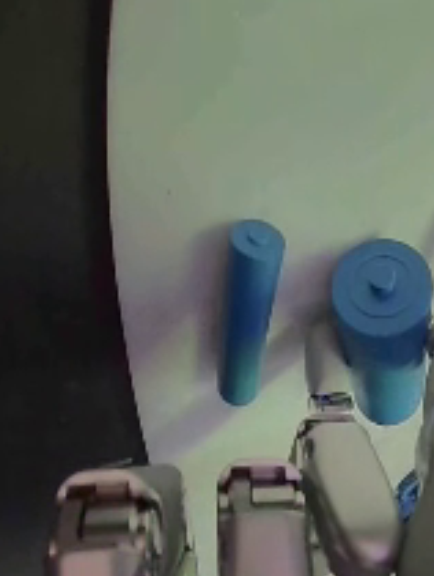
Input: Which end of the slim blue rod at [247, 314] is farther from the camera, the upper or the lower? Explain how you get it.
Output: Ends: lower [237, 407]; upper [261, 221]
Axis, upper to lower (right, down, forward): [-0.07, 0.79, 0.61]
Result: lower
